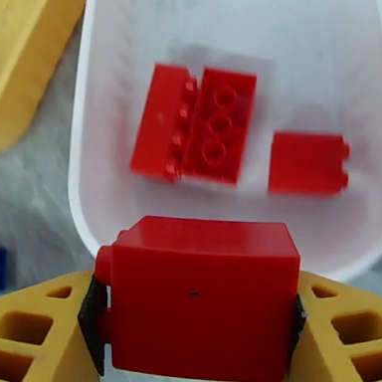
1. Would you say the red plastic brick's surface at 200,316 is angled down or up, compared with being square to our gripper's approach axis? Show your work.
Normal (right, down, forward): x=-0.12, y=0.15, z=-0.98
Fingers: x=-0.01, y=-0.67, z=0.74
Result: up
